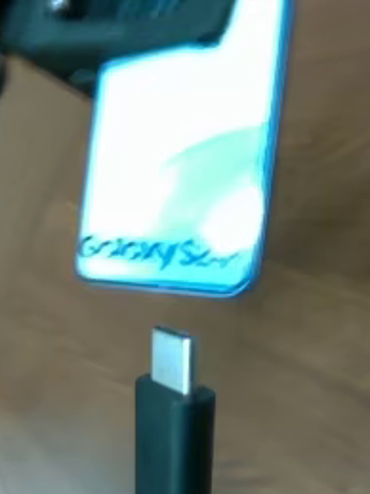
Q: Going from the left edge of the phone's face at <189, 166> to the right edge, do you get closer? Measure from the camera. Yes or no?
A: yes
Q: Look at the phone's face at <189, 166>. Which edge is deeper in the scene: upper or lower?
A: upper
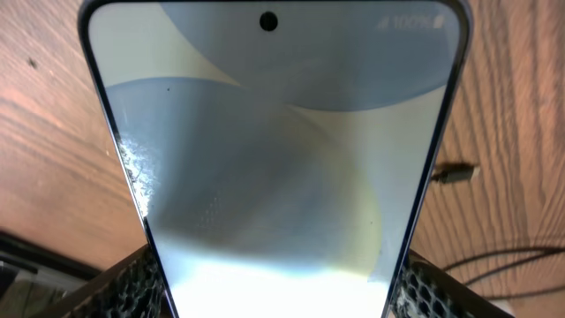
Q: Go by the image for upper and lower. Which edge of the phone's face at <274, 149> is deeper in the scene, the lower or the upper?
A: lower
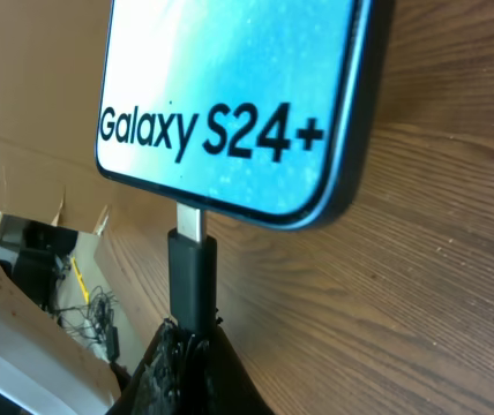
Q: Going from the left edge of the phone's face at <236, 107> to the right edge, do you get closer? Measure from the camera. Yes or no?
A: yes
